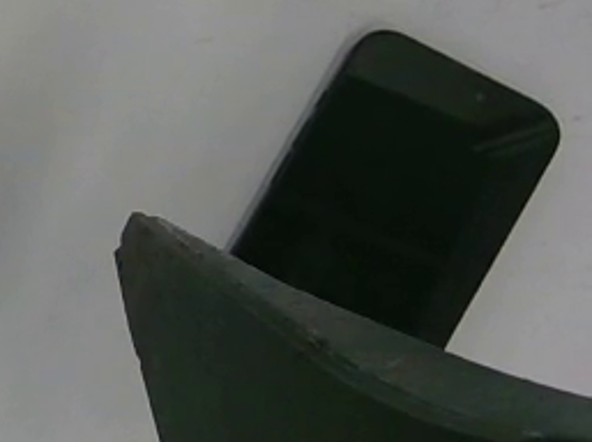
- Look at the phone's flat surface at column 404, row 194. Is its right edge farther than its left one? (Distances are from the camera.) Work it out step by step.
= Normal (right, down, forward): (0.28, -0.12, -0.95)
Result: yes
